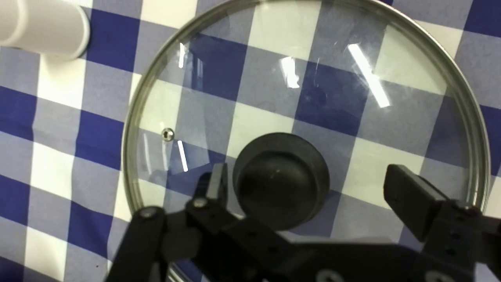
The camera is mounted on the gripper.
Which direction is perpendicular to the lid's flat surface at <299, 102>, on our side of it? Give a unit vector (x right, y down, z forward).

(-0.23, 0.13, -0.96)

